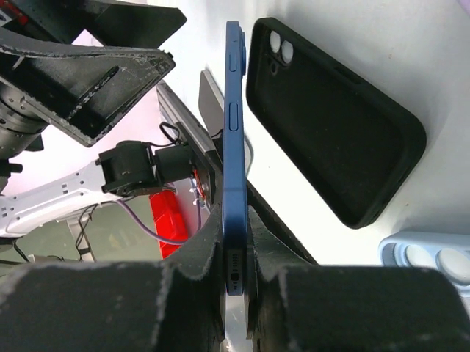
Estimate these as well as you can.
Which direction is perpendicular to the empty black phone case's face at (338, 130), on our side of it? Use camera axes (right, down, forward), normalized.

x=-0.92, y=0.24, z=-0.30

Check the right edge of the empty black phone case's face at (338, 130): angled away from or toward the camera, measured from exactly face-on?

toward

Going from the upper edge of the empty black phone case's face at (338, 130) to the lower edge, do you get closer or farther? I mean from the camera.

farther

